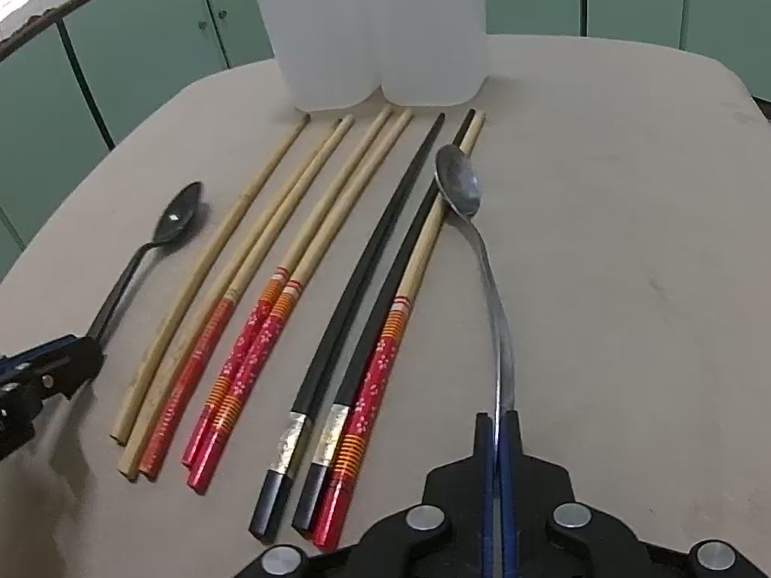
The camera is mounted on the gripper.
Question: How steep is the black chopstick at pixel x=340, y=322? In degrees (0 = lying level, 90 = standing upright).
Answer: 1 deg

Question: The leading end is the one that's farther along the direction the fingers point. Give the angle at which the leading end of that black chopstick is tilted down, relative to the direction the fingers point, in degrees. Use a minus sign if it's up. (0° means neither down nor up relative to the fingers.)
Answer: -35

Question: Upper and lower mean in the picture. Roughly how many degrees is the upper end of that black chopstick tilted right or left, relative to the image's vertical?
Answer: Right by 23 deg

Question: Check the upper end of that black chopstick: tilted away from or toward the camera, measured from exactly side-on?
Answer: Away

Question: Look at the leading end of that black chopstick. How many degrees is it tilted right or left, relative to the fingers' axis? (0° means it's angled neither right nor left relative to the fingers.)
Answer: Right by 10 deg

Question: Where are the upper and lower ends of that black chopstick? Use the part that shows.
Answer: x=443, y=113 and x=259, y=539

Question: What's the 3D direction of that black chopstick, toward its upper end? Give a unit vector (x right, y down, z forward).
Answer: (0.29, -0.73, 0.62)

